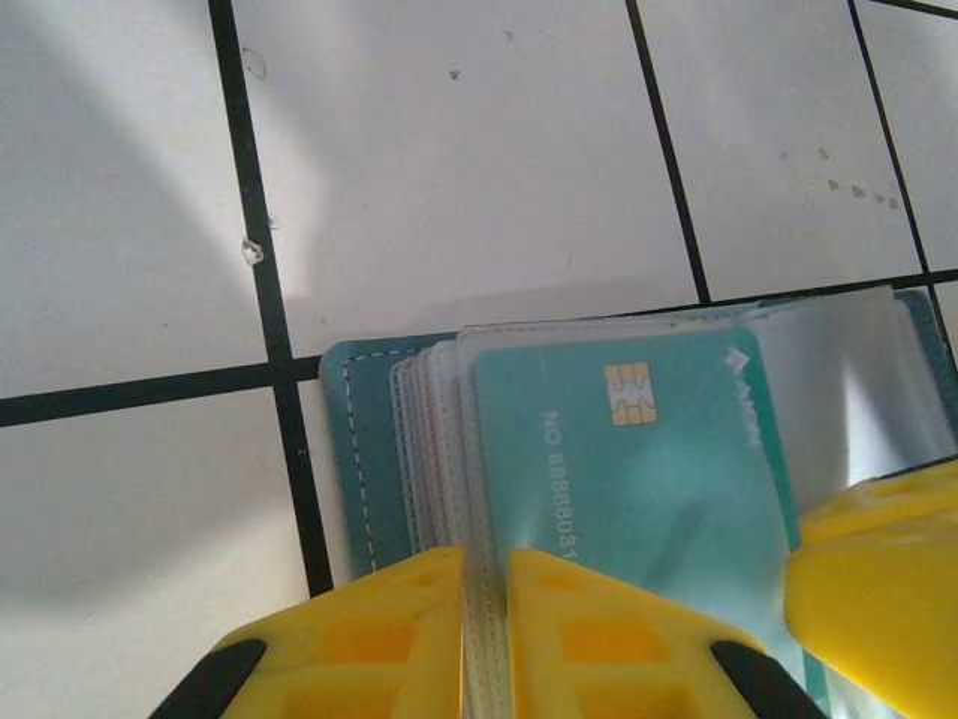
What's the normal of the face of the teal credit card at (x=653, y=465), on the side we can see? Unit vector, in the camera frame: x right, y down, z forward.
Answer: [0.21, -0.18, -0.96]
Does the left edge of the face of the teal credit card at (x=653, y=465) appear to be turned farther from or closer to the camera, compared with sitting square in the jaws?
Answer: Closer to the camera.
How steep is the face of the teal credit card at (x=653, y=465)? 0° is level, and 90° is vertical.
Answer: 13°.
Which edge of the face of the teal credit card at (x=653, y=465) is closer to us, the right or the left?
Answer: The left edge.
